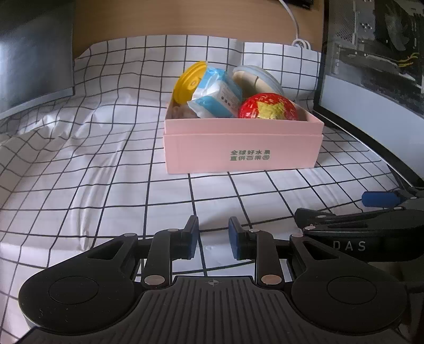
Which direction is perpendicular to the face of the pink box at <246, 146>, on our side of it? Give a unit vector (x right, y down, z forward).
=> [0.12, 0.60, -0.79]
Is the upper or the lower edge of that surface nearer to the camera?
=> the upper edge
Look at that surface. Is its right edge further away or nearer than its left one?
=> further away
